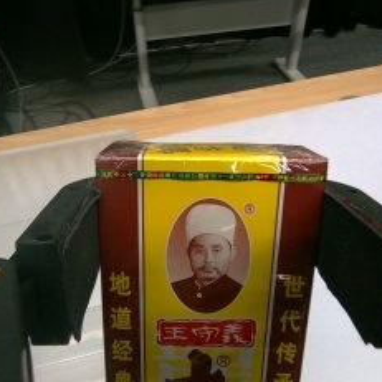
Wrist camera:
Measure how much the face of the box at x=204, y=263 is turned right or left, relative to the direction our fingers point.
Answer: left by 1 deg
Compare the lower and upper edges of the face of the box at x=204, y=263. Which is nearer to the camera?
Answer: upper
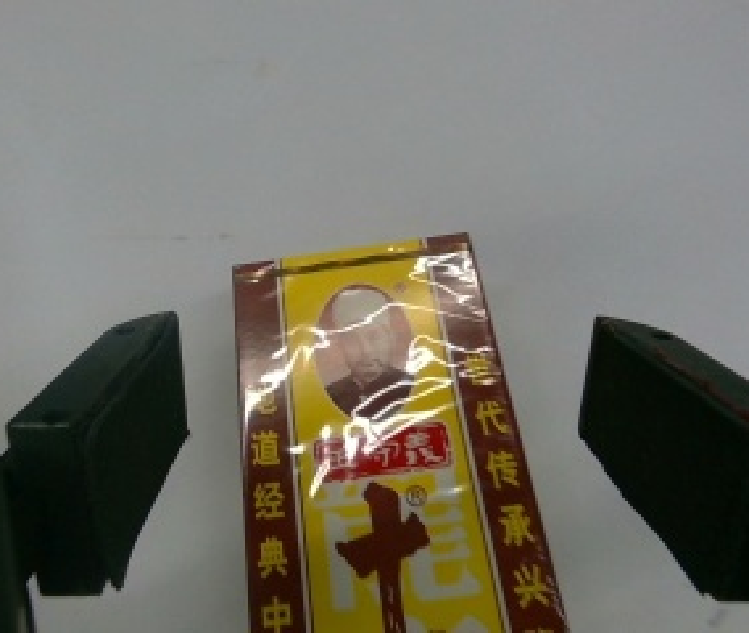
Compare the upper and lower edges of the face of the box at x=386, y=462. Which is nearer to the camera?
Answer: lower
